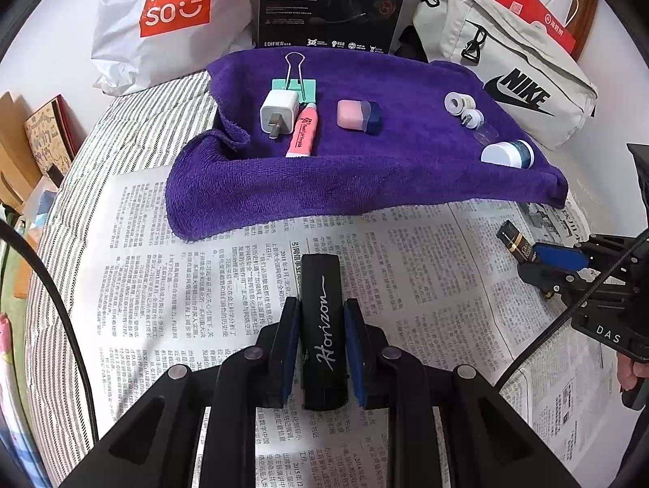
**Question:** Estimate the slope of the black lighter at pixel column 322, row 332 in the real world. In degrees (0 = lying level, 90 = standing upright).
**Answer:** 3 deg

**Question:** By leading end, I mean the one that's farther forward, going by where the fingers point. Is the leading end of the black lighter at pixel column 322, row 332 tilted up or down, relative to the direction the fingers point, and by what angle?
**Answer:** 43 deg up

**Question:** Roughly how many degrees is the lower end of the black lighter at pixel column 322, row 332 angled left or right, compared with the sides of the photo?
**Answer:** 4 deg right

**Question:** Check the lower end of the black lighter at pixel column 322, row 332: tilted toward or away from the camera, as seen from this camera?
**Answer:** toward the camera

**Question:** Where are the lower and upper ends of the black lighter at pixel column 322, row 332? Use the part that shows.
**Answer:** column 328, row 411 and column 317, row 253

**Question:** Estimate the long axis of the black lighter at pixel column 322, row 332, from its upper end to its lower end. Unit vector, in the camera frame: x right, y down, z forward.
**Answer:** [0.07, 0.85, -0.52]

